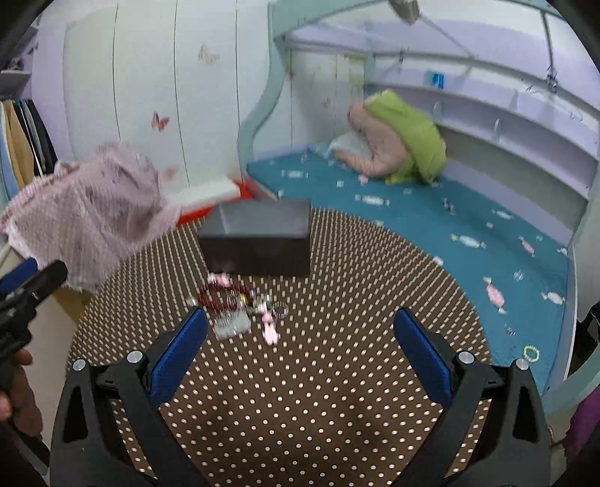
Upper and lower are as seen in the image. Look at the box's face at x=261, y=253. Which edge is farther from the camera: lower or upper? The lower edge
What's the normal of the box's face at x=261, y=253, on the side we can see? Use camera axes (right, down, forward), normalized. [-0.05, 0.60, -0.80]
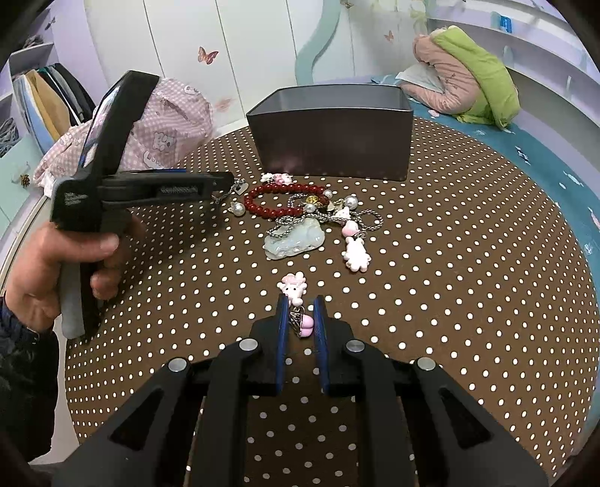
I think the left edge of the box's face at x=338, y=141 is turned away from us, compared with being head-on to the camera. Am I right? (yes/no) Yes
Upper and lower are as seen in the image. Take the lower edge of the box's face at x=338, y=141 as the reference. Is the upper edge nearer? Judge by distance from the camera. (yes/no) Yes
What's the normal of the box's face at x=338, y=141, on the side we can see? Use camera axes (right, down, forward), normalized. [-0.26, 0.78, -0.57]
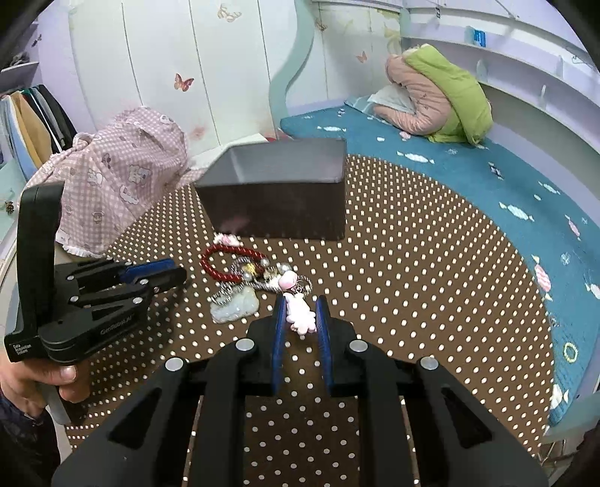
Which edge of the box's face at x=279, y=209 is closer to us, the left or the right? The right edge
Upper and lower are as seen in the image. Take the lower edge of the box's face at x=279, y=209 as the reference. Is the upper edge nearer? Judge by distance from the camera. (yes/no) Yes
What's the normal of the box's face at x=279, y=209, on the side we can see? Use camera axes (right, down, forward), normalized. [-0.18, 0.73, -0.66]
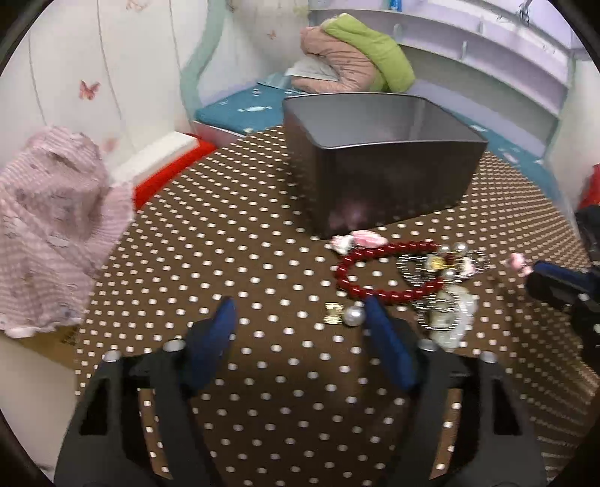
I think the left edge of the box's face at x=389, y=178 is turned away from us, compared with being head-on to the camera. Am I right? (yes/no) No
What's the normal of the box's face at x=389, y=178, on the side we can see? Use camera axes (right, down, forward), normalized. [0.26, 0.76, -0.59]
